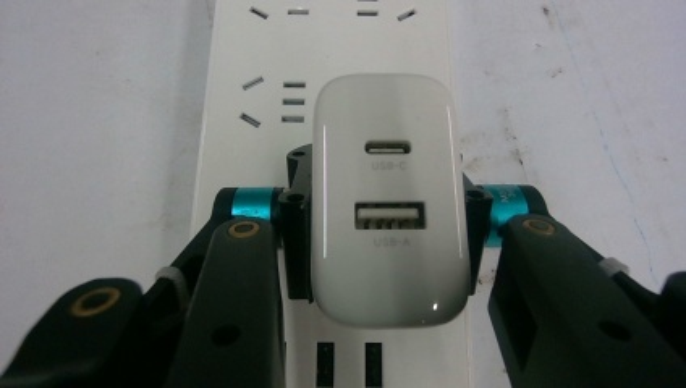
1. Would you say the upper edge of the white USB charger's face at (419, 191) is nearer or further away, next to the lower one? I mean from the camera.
Further away.
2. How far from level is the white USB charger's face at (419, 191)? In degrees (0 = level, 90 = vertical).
1°.
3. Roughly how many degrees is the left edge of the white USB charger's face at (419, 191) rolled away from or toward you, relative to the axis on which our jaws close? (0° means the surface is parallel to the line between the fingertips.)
Toward me by 1°.
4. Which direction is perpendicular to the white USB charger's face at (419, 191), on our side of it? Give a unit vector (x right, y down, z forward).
(0.03, -0.22, -0.98)
